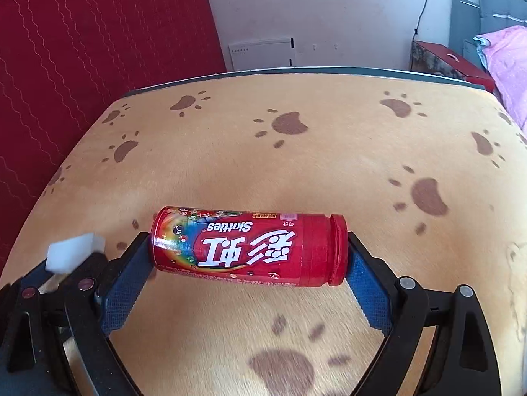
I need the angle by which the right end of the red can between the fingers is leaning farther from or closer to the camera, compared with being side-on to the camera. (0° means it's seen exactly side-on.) closer by 8°
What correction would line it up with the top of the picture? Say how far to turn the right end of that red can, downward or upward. turn it up by 5°
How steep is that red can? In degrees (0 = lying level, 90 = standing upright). 7°
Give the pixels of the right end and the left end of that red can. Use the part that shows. (348, 253) and (150, 235)
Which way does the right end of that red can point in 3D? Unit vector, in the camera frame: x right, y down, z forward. (1.00, 0.06, -0.07)
